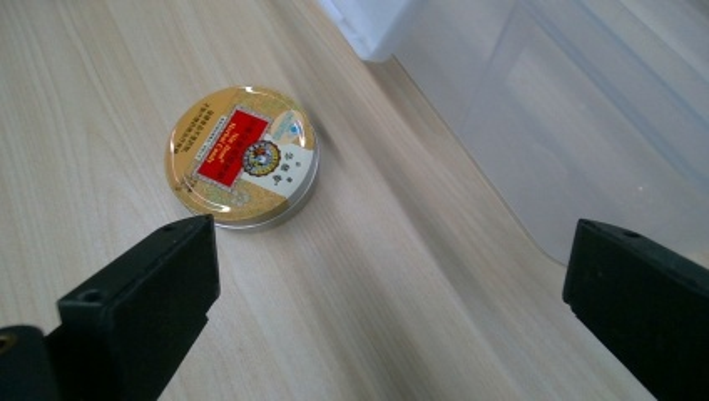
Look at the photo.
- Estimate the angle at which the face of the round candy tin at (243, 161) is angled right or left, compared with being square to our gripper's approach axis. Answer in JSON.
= {"direction": "left", "degrees": 2}
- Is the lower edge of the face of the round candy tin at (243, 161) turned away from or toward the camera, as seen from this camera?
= toward
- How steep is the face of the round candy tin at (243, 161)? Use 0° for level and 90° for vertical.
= 0°
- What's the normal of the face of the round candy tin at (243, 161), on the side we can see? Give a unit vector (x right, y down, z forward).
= (-0.02, -0.33, -0.94)
